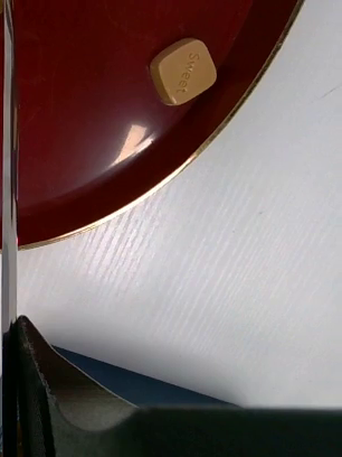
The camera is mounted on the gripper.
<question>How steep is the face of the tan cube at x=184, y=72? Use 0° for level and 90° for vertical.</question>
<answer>1°.</answer>
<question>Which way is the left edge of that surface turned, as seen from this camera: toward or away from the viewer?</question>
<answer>Toward the viewer.</answer>
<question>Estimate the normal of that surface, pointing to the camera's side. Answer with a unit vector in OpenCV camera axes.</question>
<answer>[0.30, 0.36, -0.88]</answer>
